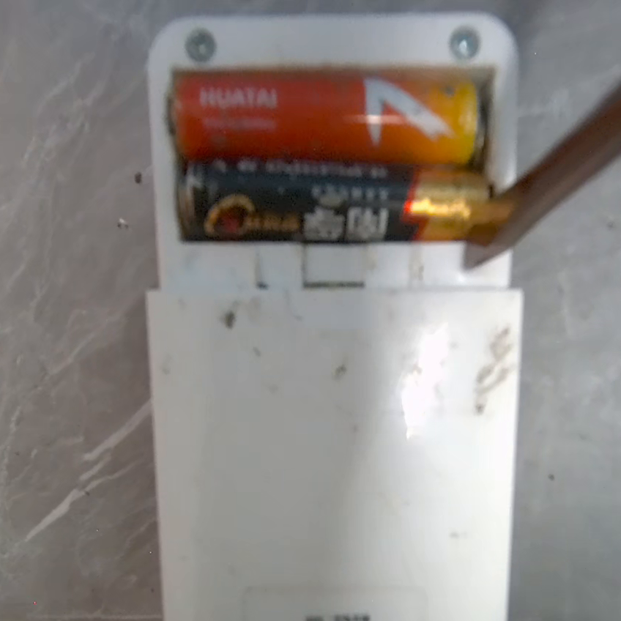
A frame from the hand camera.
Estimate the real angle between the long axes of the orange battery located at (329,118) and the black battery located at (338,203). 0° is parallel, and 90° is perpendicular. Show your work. Ends: right (486,122); left (170,115)
Axis, left to right (right, down, forward): (1.00, 0.01, -0.06)
Other ends: right (498,207); left (176,200)
Other axis, left to right: (1.00, 0.02, -0.08)
Result: 1°.
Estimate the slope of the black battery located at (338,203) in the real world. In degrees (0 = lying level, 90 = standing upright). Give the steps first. Ends: right (498,207); left (176,200)
Axis, left to right (right, down, forward): (1.00, 0.02, -0.08)
Up: (-0.47, -0.03, -0.88)
Result: 23°.
